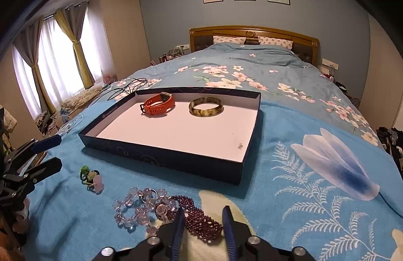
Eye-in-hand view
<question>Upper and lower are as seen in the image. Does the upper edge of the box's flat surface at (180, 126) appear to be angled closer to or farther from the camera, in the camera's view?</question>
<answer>farther</answer>
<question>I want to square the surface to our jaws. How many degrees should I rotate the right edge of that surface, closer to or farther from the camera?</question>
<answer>turn it 6 deg farther from the camera</answer>
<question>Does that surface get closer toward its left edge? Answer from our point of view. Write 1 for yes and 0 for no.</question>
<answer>0</answer>
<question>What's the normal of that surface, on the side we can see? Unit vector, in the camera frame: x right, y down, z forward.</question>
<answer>(-0.11, -0.81, -0.57)</answer>
